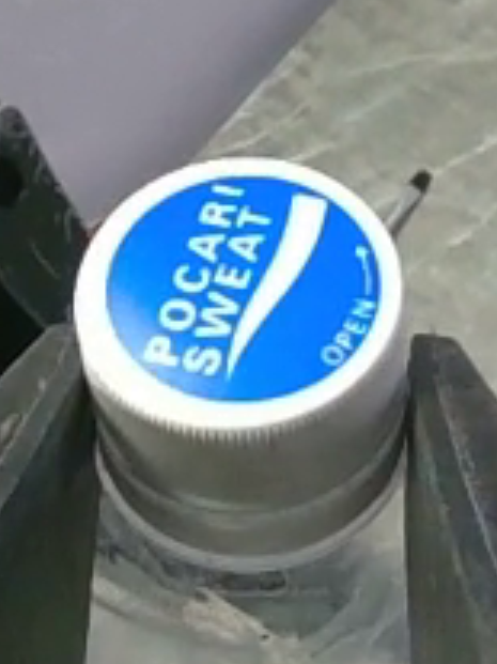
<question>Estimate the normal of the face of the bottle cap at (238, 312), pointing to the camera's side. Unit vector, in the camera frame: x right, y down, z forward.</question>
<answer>(-0.04, -0.48, -0.87)</answer>
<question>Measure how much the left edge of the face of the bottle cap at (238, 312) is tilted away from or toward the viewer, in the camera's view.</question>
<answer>away by 3°</answer>
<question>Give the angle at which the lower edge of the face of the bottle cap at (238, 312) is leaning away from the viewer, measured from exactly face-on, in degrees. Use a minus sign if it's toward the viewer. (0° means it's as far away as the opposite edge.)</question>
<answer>-30</answer>
